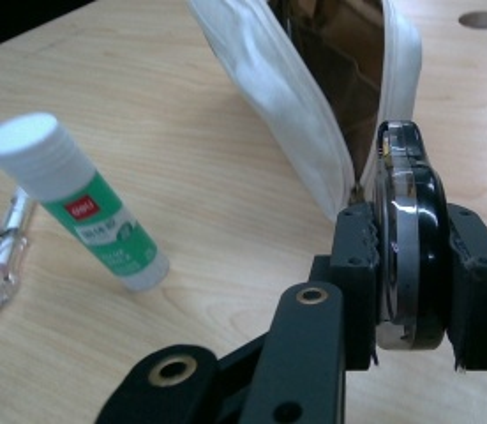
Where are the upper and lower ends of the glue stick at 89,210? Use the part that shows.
6,122 and 157,282
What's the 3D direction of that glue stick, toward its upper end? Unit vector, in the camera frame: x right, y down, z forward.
[-0.31, -0.67, -0.67]
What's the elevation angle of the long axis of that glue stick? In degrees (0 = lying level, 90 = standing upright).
89°
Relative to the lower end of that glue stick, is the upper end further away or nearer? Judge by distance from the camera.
nearer
